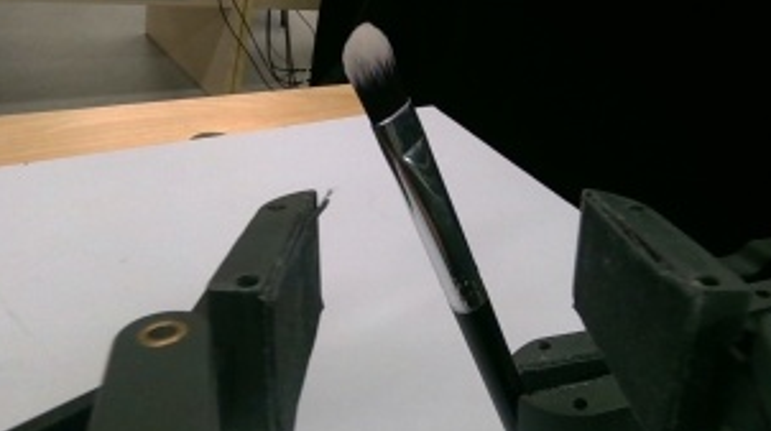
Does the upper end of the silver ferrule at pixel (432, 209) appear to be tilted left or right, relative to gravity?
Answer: Left.
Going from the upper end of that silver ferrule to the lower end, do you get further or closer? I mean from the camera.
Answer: Further.
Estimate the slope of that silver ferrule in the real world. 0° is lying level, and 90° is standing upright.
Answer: 51 degrees.
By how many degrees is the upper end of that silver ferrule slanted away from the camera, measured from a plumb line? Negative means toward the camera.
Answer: -4
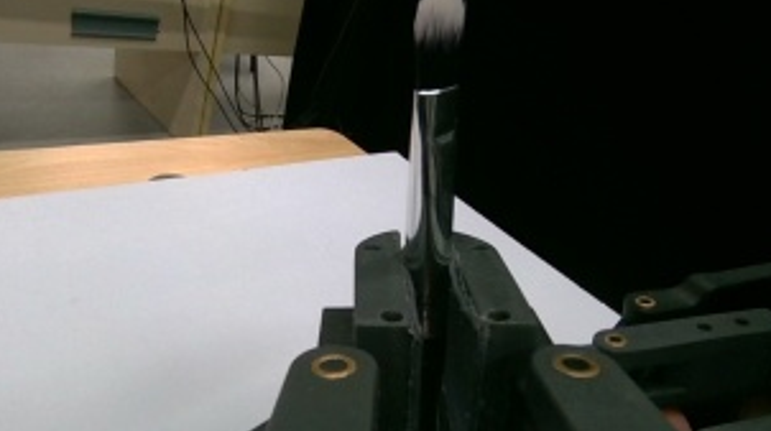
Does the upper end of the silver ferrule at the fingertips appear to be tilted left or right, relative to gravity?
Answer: Left.
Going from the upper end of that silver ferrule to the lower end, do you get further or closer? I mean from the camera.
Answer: Further.
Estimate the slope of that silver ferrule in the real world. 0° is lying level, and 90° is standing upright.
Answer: 63 degrees.
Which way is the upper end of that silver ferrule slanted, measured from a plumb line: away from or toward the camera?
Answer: Away.
